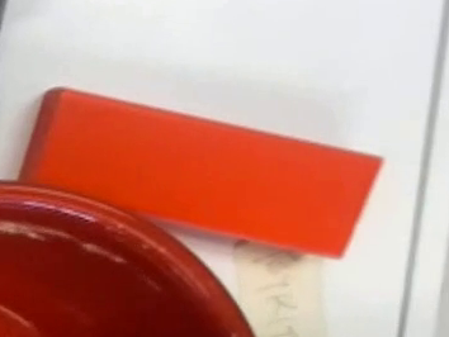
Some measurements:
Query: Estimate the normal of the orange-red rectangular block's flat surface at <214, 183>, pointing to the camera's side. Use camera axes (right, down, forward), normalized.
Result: (0.41, 0.05, -0.91)
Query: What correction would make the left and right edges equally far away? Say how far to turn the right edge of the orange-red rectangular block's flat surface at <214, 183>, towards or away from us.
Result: turn it towards us by 24°
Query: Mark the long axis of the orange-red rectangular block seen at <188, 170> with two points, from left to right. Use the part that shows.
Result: <33, 129> and <362, 217>
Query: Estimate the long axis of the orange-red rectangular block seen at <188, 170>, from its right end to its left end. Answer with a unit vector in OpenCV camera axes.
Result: (-0.86, -0.31, -0.42)
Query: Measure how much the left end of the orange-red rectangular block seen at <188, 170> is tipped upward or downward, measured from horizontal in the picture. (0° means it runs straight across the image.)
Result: upward by 15°
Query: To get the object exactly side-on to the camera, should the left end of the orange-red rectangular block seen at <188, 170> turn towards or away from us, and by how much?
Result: turn it away from us by 23°
